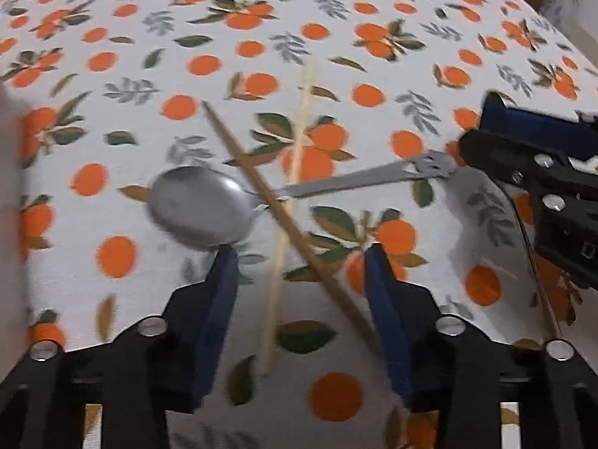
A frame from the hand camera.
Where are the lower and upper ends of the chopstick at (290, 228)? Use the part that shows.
(381, 351) and (203, 101)
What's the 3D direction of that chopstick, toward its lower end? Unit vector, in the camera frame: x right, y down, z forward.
(0.55, 0.76, -0.34)
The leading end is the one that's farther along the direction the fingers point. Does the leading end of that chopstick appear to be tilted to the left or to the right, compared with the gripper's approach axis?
to the left
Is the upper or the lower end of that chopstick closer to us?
the lower end
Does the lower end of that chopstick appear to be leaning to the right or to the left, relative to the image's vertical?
to the right
